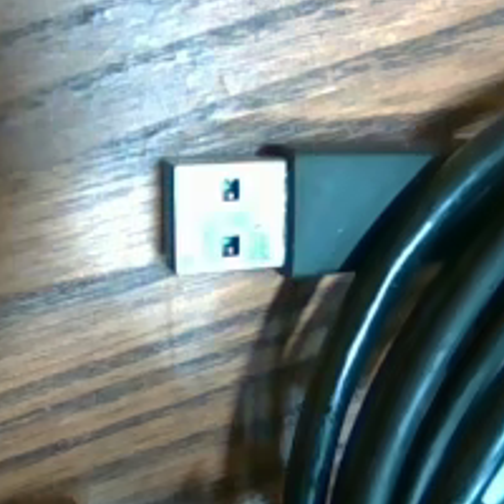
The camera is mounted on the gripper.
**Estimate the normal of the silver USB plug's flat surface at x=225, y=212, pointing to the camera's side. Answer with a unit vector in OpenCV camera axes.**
(0.35, 0.22, -0.91)

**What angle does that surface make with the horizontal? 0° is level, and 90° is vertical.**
4 degrees.

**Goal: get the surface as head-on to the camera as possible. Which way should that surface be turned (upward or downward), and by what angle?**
Turn it upward by 11 degrees.

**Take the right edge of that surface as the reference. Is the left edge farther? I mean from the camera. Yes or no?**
No.

